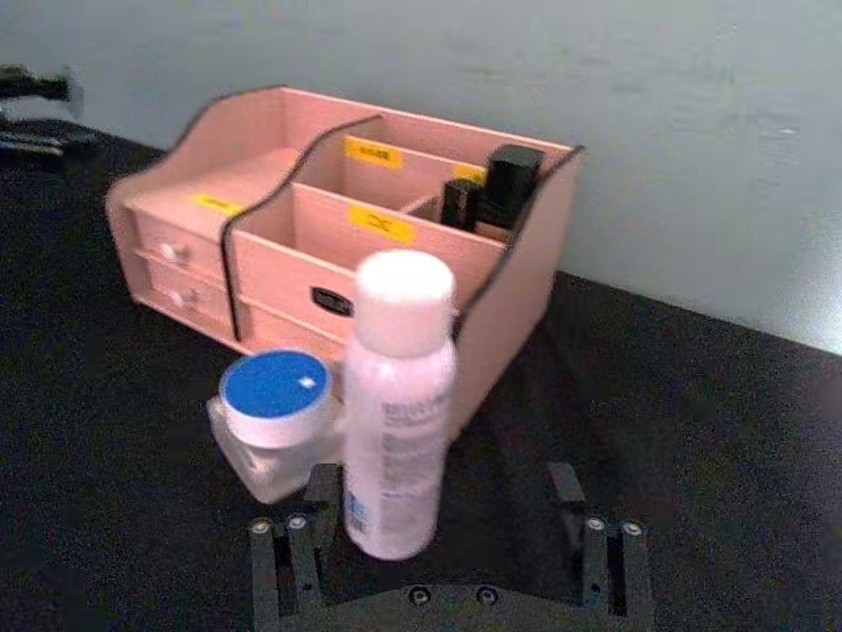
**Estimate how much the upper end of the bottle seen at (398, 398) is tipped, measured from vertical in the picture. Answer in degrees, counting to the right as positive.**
2

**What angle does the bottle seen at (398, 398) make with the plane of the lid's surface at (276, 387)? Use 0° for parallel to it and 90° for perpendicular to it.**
86 degrees

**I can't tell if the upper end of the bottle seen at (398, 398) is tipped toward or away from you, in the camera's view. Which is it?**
toward

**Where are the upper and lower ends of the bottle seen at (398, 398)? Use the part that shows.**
(404, 250) and (391, 560)

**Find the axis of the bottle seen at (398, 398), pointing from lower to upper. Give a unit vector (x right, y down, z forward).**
x=0.05, y=-0.87, z=-0.49

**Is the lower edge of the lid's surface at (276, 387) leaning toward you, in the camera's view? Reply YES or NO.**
YES

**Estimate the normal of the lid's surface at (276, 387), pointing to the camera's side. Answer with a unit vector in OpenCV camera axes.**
x=0.06, y=-0.84, z=-0.54

